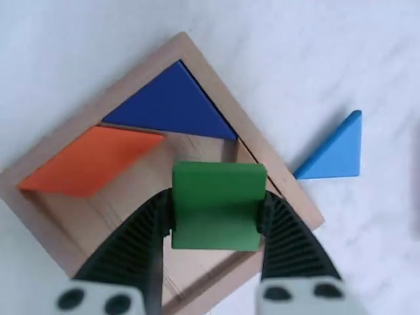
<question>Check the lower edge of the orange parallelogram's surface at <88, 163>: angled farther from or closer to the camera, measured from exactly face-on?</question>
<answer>farther</answer>
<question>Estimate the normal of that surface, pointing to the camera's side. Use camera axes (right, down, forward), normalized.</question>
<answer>[0.13, 0.16, -0.98]</answer>
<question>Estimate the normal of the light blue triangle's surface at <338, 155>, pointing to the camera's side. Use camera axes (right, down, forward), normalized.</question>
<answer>[0.15, 0.16, -0.98]</answer>
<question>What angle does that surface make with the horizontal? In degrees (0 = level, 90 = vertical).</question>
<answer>6°</answer>
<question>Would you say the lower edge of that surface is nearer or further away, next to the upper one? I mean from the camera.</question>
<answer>further away</answer>
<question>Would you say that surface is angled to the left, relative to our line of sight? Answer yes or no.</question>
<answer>no</answer>
